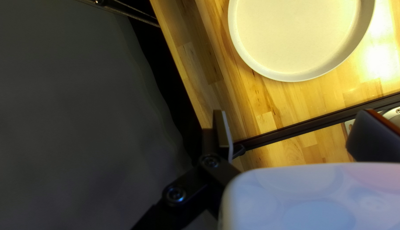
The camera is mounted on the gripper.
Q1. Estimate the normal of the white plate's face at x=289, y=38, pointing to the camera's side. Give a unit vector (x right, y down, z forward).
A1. (-0.12, 0.25, -0.96)

